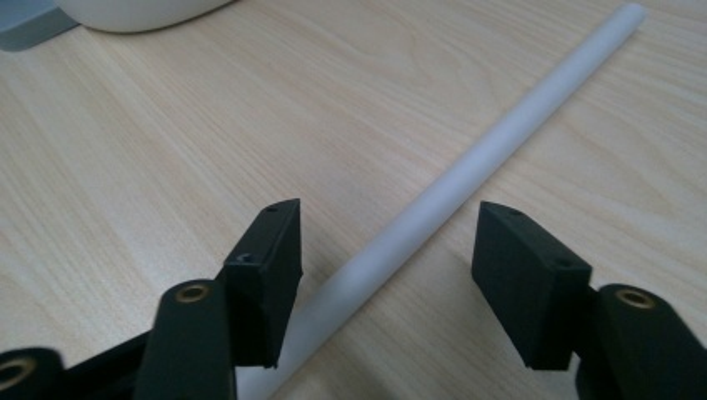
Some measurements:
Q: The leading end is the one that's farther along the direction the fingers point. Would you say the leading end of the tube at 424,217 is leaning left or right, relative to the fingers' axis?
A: Right
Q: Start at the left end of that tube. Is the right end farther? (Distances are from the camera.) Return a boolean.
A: True
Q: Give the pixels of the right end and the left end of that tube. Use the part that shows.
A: 640,7 and 239,397
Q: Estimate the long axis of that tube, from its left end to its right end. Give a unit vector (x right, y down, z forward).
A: (0.71, -0.62, 0.33)
